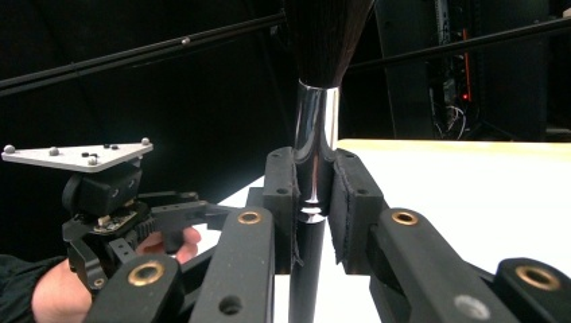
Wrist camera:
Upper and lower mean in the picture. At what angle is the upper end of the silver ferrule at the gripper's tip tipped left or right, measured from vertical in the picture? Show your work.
Ends: upper (316, 83); lower (314, 223)
Result: right by 1 degree
